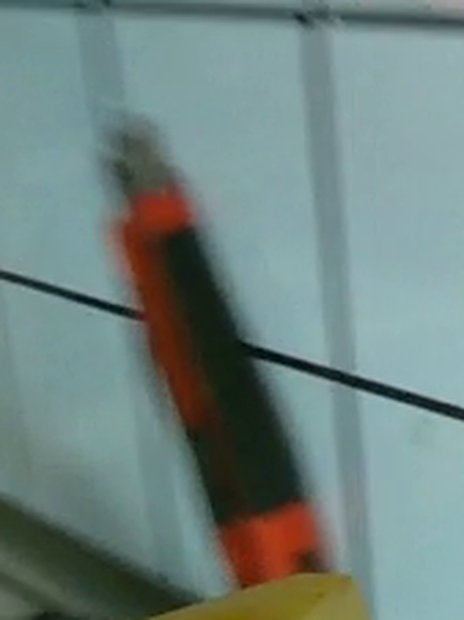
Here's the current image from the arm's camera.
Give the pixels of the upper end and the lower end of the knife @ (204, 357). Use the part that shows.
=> (118, 123) and (290, 586)
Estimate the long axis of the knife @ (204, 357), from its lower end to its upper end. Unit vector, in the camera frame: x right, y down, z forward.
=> x=-0.33, y=-0.93, z=0.19
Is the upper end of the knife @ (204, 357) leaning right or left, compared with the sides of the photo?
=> left
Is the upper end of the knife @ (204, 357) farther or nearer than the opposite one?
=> farther
